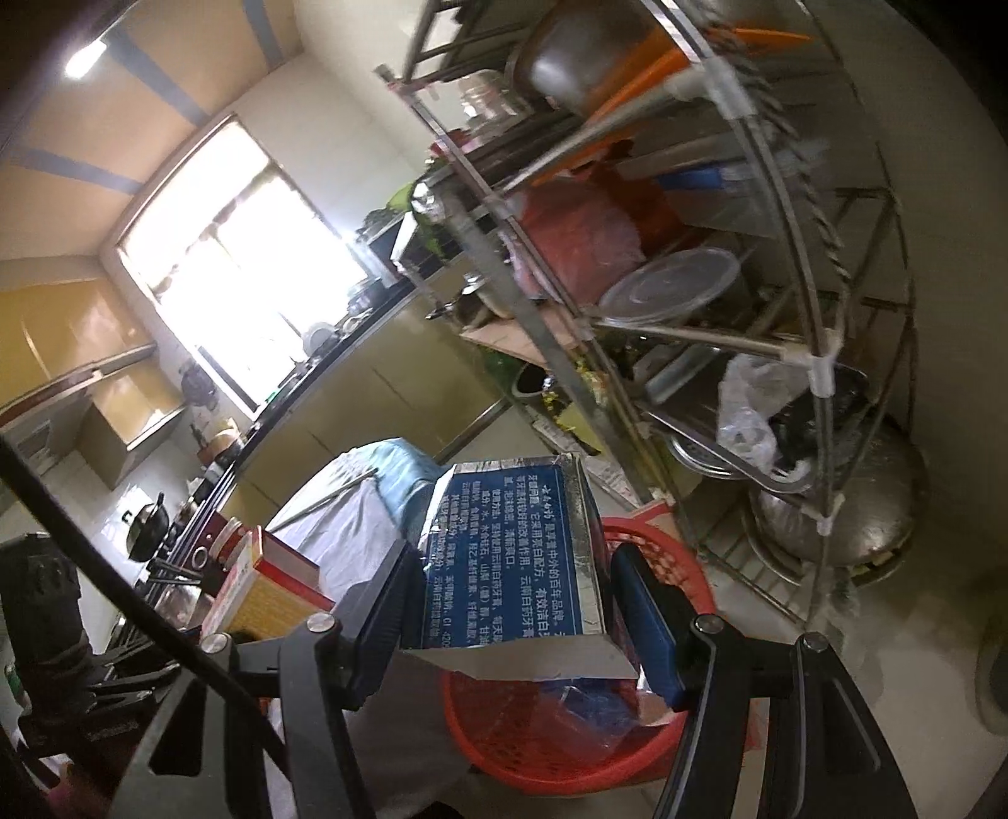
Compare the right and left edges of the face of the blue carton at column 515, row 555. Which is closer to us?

The right edge.

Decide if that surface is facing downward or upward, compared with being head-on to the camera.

Upward.

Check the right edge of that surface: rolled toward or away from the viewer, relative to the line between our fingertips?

Toward the viewer.

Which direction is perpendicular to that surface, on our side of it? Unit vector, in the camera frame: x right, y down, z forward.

[-0.17, -0.79, -0.59]

